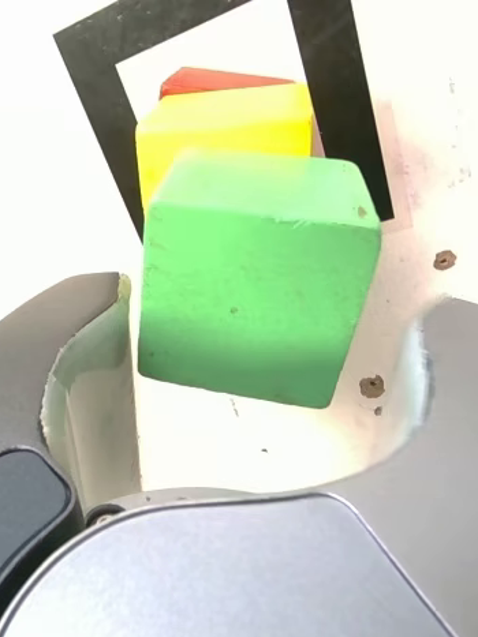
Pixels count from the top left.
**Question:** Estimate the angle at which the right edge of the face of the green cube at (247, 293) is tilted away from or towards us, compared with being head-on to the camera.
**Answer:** 4 degrees towards us

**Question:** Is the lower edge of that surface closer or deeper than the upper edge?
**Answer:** Deeper

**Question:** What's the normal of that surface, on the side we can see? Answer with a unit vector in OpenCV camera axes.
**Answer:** (-0.08, 0.40, -0.91)

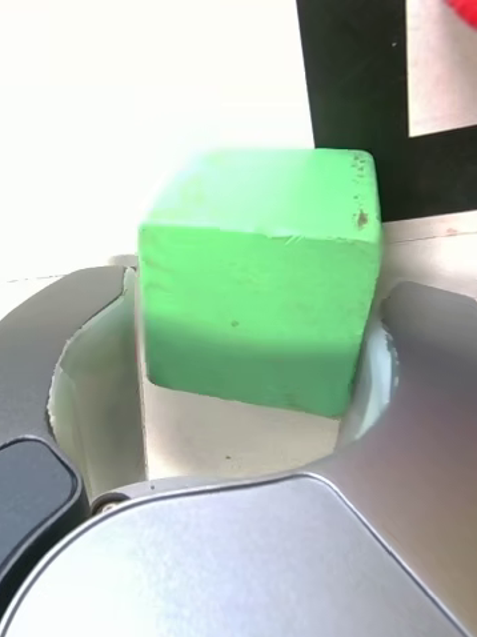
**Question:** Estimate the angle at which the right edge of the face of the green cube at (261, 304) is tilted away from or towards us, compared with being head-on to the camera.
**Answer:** 7 degrees towards us

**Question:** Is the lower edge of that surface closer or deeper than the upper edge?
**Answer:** Deeper

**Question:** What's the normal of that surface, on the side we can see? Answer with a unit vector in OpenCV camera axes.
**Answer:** (-0.15, 0.50, -0.85)

